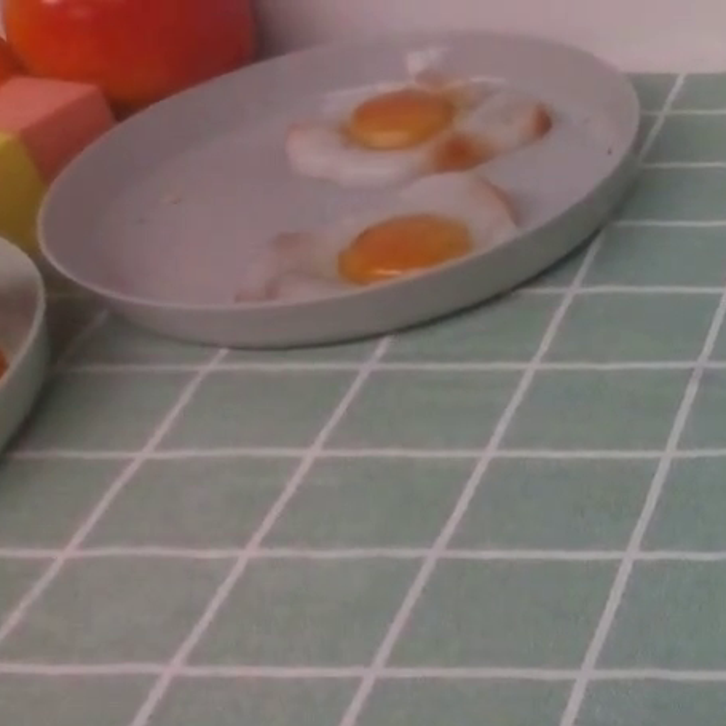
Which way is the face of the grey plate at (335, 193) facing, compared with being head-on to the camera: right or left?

left

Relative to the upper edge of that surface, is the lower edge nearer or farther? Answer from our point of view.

nearer

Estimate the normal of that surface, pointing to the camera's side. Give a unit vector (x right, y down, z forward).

[-0.34, -0.81, -0.49]

